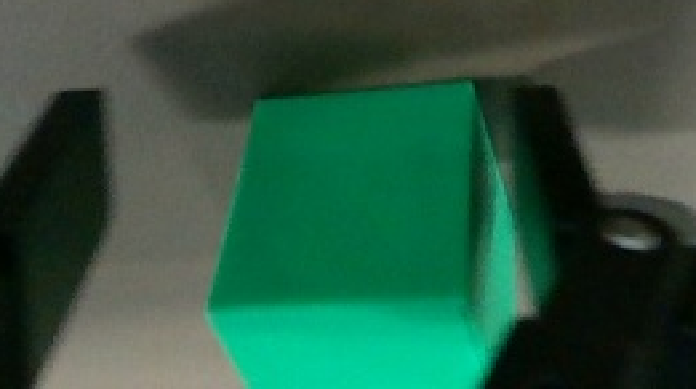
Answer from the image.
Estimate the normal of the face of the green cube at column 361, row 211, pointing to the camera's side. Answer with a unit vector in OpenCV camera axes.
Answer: (-0.22, -0.57, -0.79)
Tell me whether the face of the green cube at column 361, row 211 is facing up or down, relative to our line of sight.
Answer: Up.
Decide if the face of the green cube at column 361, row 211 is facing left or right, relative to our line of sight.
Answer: Left.
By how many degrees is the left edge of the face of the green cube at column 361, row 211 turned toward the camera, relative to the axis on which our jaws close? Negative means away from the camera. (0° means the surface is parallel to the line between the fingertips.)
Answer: -11
